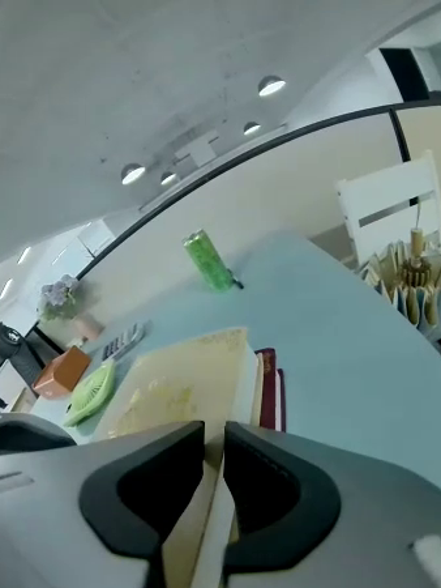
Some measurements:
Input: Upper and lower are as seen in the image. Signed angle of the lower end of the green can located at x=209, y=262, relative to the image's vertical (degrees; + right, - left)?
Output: 33
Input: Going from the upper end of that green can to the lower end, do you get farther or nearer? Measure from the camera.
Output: Farther
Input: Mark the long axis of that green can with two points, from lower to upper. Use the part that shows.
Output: x=226, y=290 and x=190, y=235
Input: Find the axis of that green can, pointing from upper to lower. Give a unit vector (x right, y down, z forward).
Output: x=0.50, y=0.75, z=0.43
